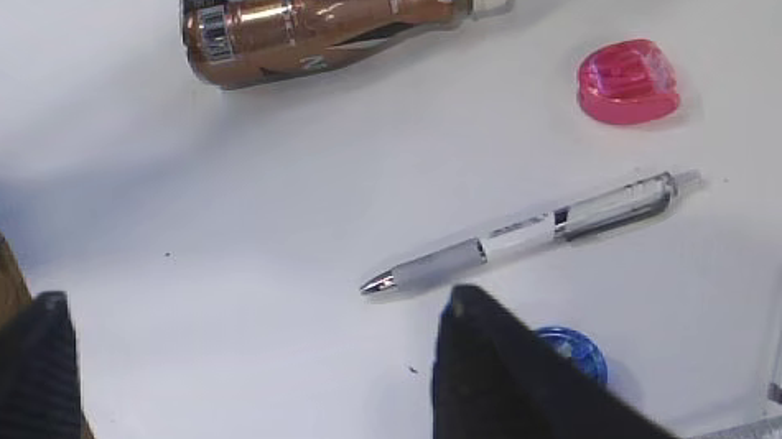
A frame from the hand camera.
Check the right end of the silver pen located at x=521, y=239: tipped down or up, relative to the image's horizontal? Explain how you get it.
Ends: right x=701, y=179; left x=361, y=292
Result: Up.

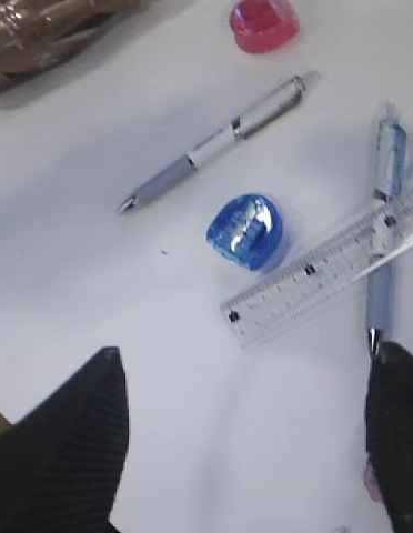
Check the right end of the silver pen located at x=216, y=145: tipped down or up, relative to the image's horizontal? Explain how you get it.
Ends: right x=318, y=75; left x=117, y=212
Result: Up.

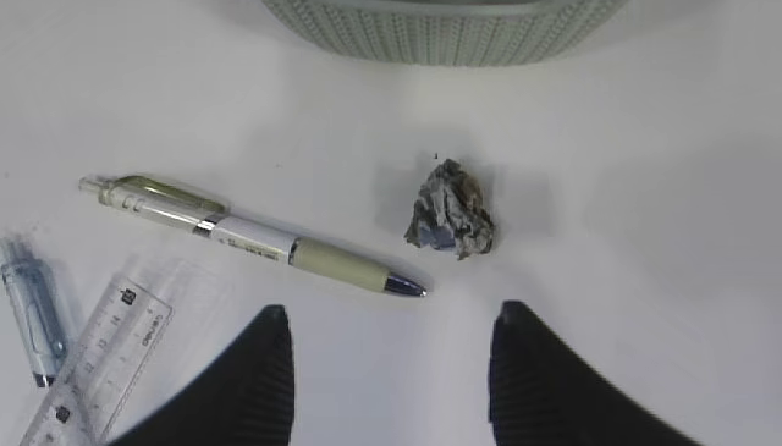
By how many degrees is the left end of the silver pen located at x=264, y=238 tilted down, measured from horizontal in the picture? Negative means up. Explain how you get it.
Ends: left x=83, y=174; right x=424, y=296
Result: -20

